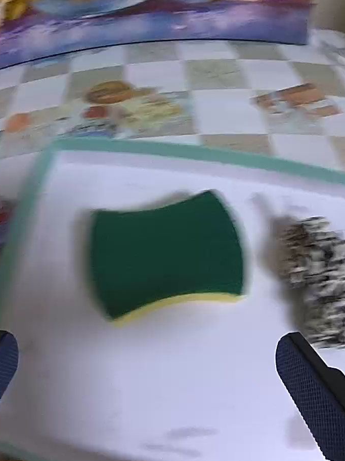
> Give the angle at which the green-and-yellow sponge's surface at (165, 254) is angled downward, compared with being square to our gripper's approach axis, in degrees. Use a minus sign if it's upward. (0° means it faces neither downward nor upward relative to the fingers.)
-37
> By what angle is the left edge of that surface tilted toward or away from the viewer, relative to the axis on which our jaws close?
away by 5°
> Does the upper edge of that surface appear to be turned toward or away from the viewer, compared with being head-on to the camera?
away
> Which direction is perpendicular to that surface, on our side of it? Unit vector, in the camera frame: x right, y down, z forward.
x=0.00, y=-0.42, z=-0.91
